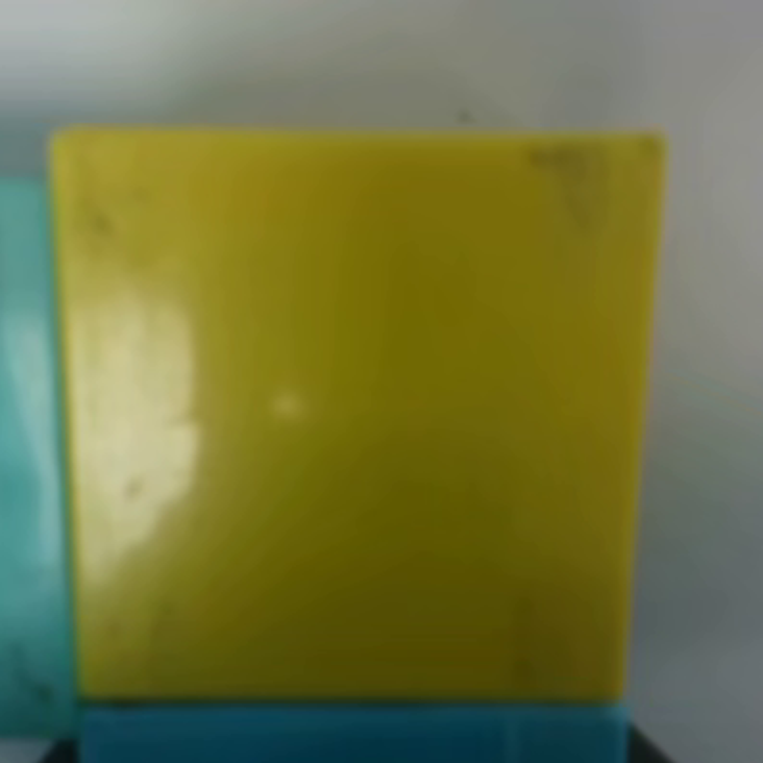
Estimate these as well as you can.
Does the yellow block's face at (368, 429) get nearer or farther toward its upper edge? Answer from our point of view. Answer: nearer
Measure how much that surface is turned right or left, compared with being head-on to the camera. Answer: 4 degrees right
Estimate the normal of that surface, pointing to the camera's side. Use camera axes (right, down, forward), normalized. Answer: x=0.09, y=0.14, z=-0.99
